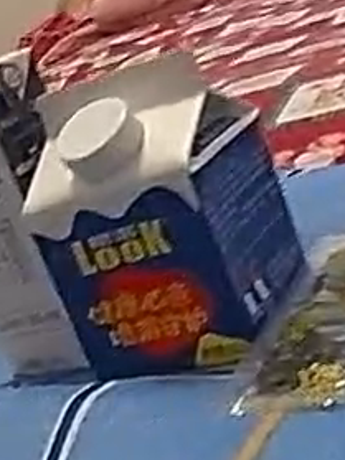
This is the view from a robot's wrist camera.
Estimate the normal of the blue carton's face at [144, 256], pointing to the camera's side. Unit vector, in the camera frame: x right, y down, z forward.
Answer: [-0.37, 0.39, -0.84]
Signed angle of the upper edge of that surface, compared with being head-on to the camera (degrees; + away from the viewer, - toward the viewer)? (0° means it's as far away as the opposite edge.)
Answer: -26
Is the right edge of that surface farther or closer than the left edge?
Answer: closer
